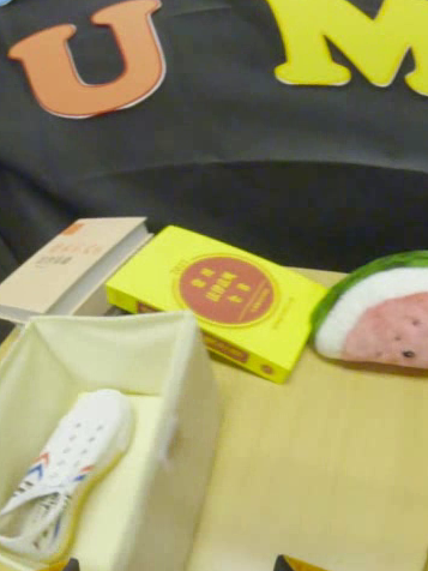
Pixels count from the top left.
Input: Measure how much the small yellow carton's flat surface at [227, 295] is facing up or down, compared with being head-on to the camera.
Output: 41° up
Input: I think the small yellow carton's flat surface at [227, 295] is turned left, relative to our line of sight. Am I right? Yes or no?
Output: No
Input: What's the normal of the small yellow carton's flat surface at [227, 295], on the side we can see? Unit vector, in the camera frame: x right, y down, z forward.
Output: x=0.11, y=-0.68, z=-0.73
